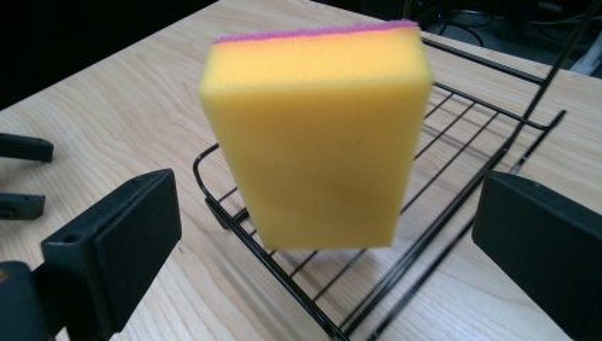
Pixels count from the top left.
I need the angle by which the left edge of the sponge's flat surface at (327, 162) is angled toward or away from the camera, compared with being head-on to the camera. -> 0°
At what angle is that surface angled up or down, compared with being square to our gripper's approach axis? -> 32° down
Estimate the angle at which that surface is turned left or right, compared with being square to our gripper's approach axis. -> 4° left
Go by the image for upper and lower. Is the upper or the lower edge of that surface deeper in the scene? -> the lower edge
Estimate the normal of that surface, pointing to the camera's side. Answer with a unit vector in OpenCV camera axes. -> (-0.05, 0.76, -0.64)
